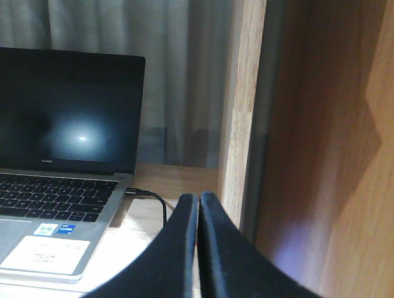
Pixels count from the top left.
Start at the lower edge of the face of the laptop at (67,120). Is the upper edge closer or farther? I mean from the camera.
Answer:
Farther.
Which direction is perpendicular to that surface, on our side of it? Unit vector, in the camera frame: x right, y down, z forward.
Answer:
(0.03, -0.09, -1.00)
